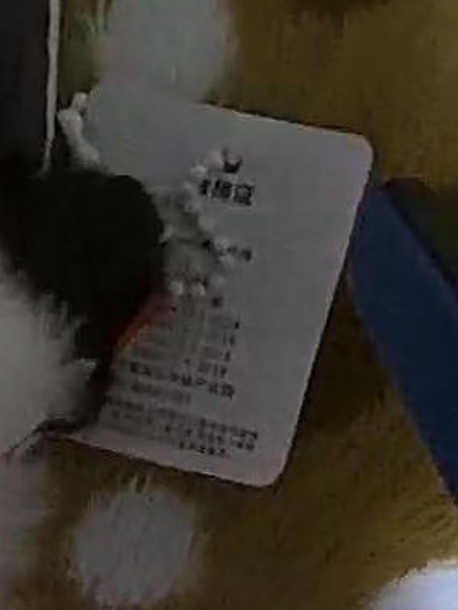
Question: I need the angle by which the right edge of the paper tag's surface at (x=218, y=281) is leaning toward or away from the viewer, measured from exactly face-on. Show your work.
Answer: Normal (right, down, forward): [0.08, 0.20, -0.98]
Result: 4 degrees away from the viewer

